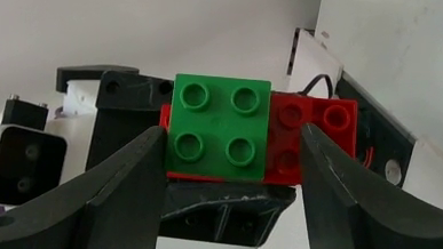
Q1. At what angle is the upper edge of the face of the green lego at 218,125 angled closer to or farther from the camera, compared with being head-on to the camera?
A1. 3 deg farther.

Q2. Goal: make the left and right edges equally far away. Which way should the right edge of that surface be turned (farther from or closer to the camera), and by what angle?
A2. Turn it 4 deg farther from the camera.

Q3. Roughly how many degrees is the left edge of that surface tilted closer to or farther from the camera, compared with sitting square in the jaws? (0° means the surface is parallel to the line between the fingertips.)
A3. 0 deg.

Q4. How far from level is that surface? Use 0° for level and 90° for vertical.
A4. 76 deg.

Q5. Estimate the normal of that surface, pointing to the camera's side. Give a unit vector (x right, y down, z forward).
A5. x=-0.07, y=-0.05, z=-1.00

